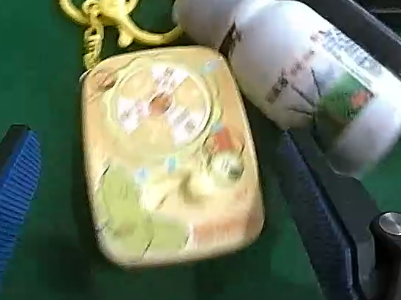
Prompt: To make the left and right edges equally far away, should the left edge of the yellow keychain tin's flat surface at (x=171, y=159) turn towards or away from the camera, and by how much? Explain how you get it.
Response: Normal (right, down, forward): (0.06, -0.24, -0.97)
Result: 0°

